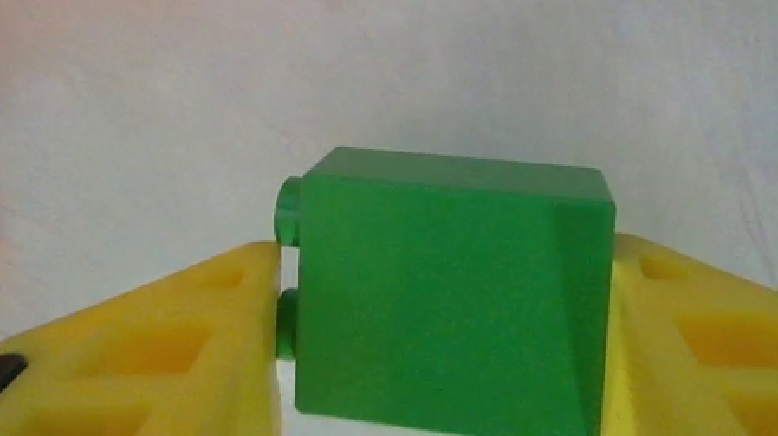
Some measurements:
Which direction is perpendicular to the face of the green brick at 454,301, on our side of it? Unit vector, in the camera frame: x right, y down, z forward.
[-0.18, 0.21, -0.96]
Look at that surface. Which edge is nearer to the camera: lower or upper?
the upper edge
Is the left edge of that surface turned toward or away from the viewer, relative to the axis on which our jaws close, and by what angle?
7° away from the viewer
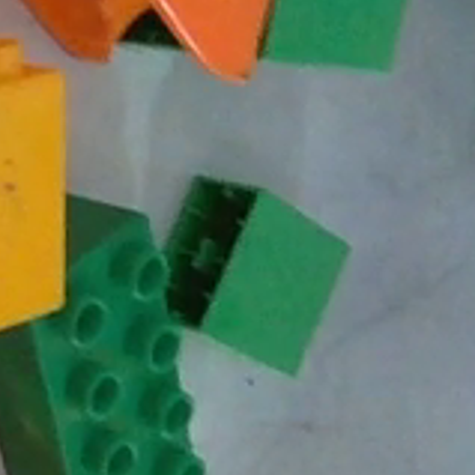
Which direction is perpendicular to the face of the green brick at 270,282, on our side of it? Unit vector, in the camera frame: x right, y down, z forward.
[0.81, 0.23, -0.54]
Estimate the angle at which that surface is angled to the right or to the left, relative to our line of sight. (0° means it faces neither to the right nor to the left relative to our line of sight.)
58° to the right
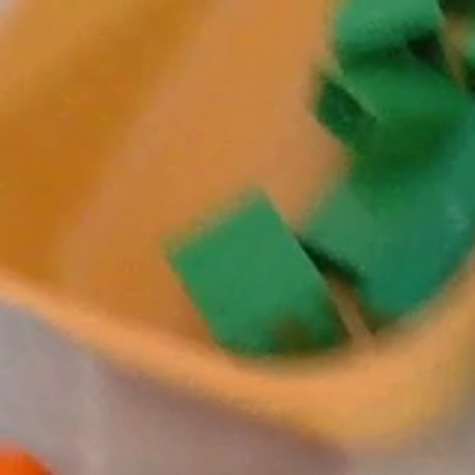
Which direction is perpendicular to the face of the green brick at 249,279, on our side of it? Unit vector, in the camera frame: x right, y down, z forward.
[-0.33, -0.51, -0.79]
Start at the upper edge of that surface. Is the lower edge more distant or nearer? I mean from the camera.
nearer
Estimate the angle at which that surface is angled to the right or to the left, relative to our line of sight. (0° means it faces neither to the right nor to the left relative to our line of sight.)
22° to the left
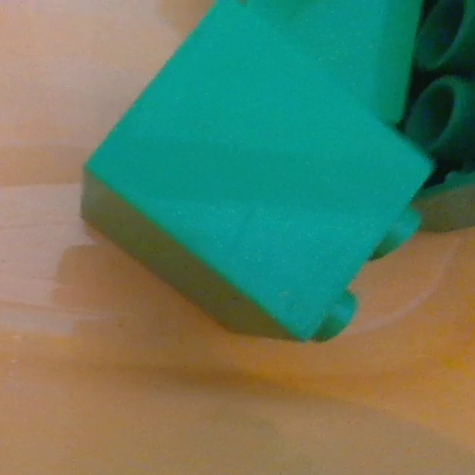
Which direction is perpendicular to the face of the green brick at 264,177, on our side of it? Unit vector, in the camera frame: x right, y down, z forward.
[0.29, -0.16, -0.94]
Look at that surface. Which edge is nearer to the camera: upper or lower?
the lower edge
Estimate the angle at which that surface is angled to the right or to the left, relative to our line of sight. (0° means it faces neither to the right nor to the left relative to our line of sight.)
20° to the right
